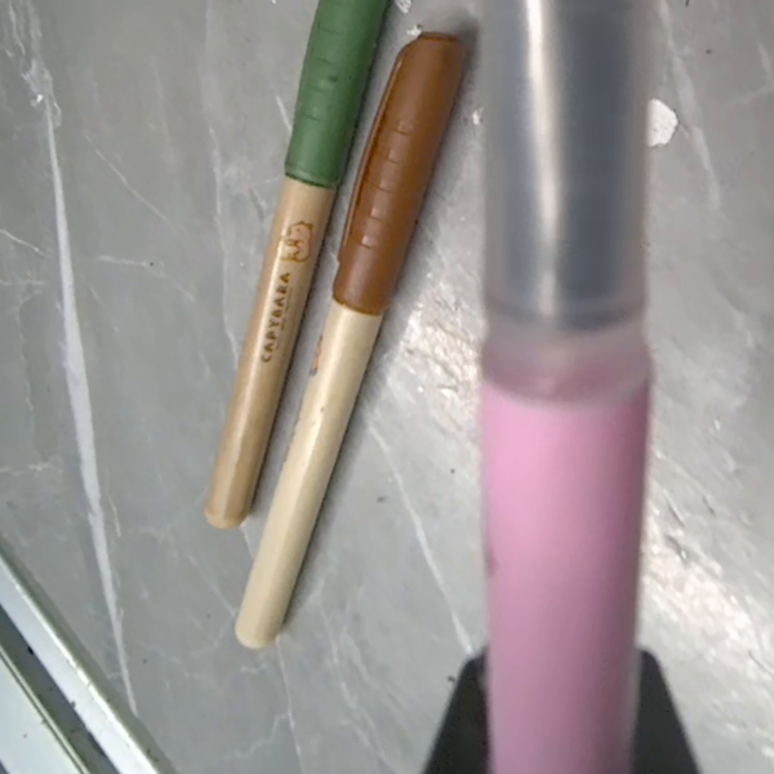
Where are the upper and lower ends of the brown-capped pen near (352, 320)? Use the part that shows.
(438, 30) and (256, 648)
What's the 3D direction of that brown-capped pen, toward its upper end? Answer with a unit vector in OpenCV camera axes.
x=0.28, y=-0.89, z=-0.36
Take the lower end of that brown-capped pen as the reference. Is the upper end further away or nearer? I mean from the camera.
Nearer
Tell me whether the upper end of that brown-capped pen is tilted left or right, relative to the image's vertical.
Right
